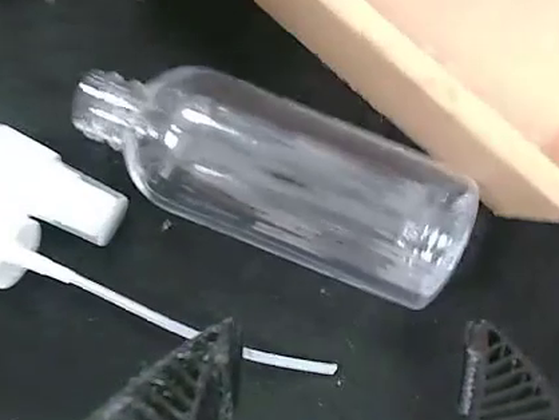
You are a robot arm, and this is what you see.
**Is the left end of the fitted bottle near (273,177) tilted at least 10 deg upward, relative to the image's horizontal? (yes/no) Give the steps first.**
Ends: left (77,91); right (459,258)
Result: yes

